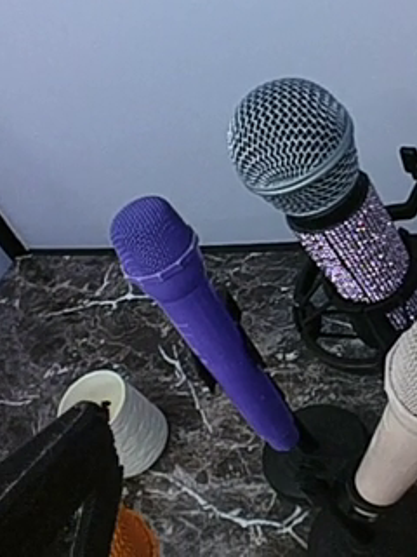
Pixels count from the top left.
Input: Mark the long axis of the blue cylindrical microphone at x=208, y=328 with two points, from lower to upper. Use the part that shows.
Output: x=295, y=447 and x=129, y=203
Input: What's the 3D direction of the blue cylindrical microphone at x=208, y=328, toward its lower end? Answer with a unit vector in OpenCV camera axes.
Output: x=0.42, y=0.69, z=0.58
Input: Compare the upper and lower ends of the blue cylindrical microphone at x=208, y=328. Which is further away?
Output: the lower end
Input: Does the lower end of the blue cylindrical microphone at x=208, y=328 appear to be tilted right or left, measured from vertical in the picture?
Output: right
